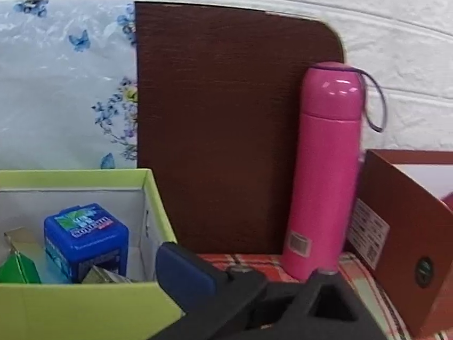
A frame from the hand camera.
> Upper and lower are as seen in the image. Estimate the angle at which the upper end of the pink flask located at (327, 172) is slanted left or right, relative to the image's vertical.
7 degrees right
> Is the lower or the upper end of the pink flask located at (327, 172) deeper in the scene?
lower
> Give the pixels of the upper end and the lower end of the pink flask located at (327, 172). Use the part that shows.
(334, 62) and (306, 281)
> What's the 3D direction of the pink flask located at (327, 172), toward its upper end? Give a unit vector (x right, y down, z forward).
(0.06, -0.96, -0.29)
